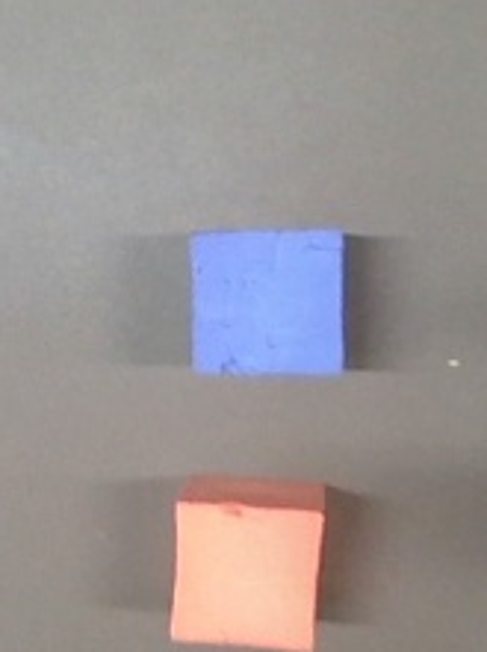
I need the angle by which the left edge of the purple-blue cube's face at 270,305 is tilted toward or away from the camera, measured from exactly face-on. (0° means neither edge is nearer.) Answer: 2° toward.
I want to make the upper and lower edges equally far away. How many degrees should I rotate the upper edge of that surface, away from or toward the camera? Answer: Turn it 7° away from the camera.
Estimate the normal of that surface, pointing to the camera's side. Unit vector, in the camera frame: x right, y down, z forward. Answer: (0.02, 0.14, -0.99)
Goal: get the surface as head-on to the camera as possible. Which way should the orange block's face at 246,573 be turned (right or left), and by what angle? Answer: Turn it 5° right.
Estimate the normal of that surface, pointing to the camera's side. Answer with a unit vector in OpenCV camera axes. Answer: (-0.08, 0.06, -0.99)
